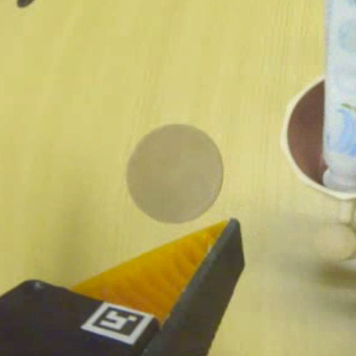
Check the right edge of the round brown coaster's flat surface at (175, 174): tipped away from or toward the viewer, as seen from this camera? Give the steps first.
Normal (right, down, forward): x=-0.47, y=-0.14, z=-0.87
Result: Toward the viewer
